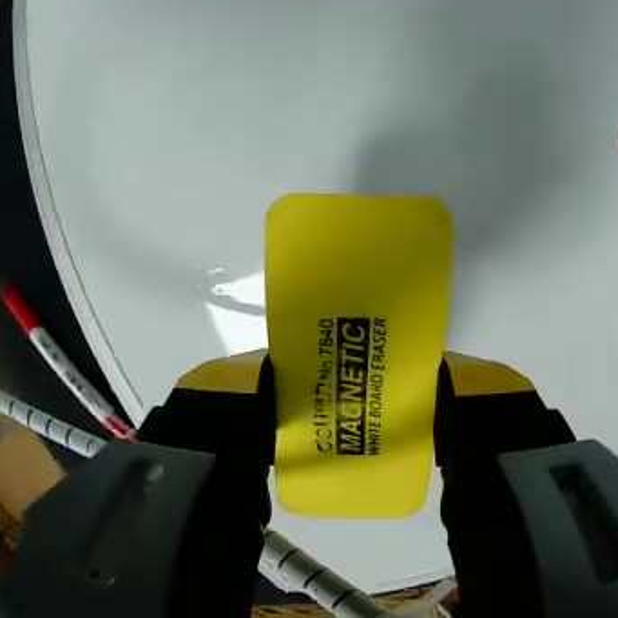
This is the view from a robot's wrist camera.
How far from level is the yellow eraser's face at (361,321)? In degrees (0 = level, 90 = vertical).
6 deg
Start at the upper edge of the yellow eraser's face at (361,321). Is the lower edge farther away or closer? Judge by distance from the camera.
farther away
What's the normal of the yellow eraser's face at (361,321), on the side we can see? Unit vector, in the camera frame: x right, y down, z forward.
[-0.08, 0.23, -0.97]
